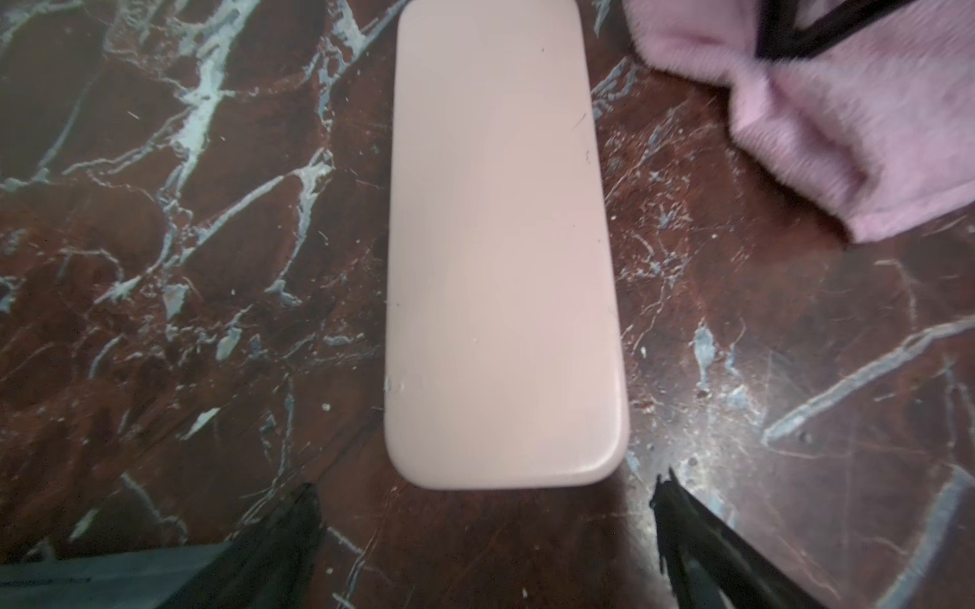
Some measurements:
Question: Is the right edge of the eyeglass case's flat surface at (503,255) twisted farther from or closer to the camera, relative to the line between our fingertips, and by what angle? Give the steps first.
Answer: Normal (right, down, forward): [-0.07, -0.24, -0.97]
Line between the fingertips: [1.00, 0.00, 0.00]
Result: closer by 4°

